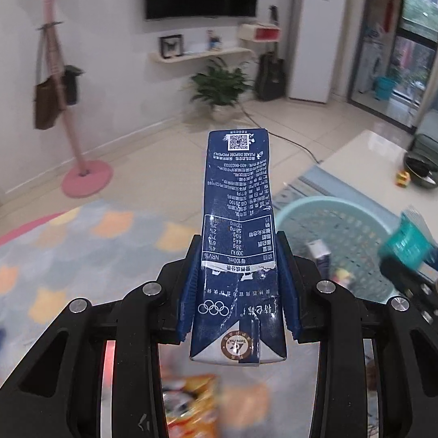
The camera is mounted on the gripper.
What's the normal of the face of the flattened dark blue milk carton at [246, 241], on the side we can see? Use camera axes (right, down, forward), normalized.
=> x=-0.14, y=-0.49, z=-0.86
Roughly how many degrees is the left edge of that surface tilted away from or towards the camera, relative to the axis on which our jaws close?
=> away by 5°
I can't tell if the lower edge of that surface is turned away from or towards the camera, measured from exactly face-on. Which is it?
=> towards
